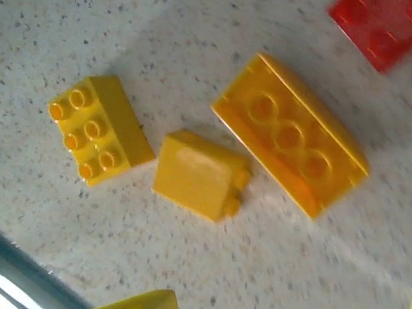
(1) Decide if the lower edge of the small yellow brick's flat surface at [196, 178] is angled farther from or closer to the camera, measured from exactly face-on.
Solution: Farther
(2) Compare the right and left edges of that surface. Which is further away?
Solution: Left
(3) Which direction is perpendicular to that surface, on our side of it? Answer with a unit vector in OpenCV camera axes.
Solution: x=-0.50, y=0.24, z=-0.83
